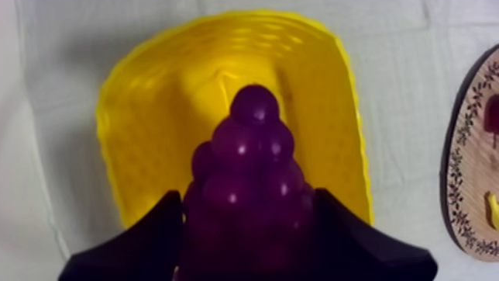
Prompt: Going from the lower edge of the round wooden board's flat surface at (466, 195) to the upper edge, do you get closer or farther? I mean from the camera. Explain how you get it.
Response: Normal (right, down, forward): x=0.04, y=0.09, z=-0.99
Result: Closer

